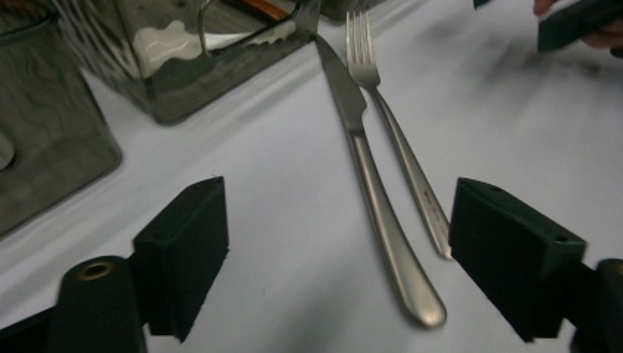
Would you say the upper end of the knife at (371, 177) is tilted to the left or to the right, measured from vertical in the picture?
left

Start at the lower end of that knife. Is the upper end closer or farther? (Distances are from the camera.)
farther

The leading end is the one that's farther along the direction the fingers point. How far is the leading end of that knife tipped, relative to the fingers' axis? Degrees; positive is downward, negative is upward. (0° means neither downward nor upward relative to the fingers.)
-37

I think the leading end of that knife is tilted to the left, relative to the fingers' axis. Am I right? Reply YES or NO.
YES

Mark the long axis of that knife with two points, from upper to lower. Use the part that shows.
(323, 33) and (422, 330)

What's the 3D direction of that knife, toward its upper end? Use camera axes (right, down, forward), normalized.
(-0.16, -0.80, 0.58)

